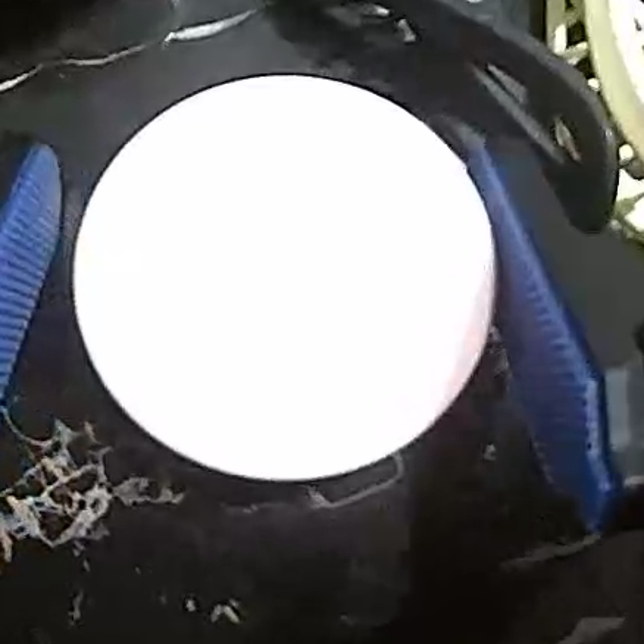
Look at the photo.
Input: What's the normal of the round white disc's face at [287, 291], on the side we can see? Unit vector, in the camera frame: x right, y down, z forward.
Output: (0.00, -0.13, -0.99)
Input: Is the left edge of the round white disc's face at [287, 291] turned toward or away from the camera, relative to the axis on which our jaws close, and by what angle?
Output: 3 degrees away from the camera.
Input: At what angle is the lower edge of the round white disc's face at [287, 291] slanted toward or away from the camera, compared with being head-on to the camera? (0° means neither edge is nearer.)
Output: 9 degrees toward the camera.
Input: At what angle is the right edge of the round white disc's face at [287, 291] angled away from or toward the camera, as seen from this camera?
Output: 2 degrees toward the camera.
